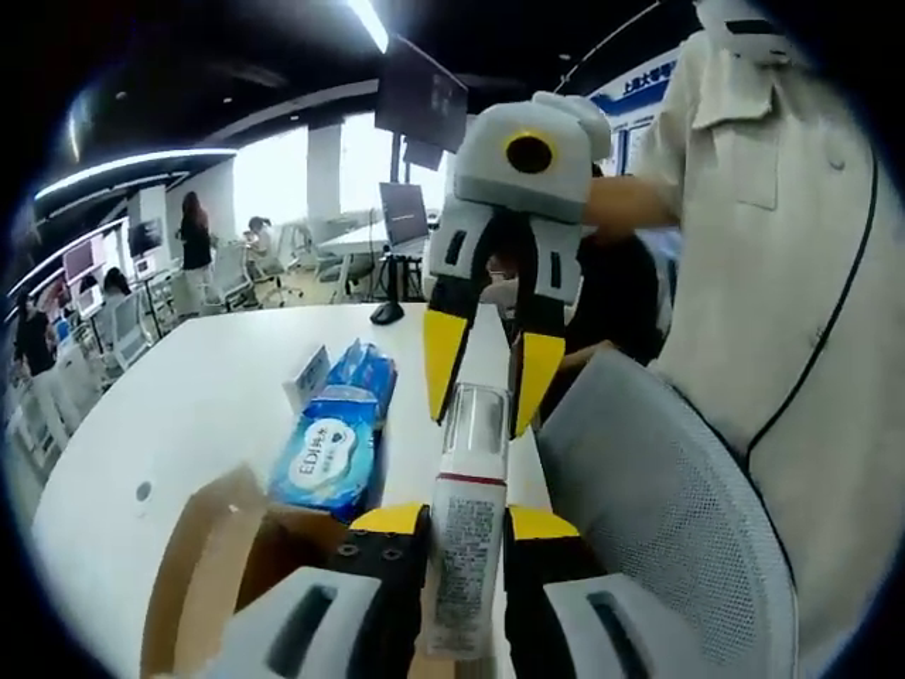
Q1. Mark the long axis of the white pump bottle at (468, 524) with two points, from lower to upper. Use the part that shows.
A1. (453, 659) and (481, 384)

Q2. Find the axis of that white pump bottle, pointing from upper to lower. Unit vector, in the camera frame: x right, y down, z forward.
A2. x=-0.13, y=0.75, z=-0.65

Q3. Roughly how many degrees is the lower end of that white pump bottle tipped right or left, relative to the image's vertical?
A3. Left by 6°.

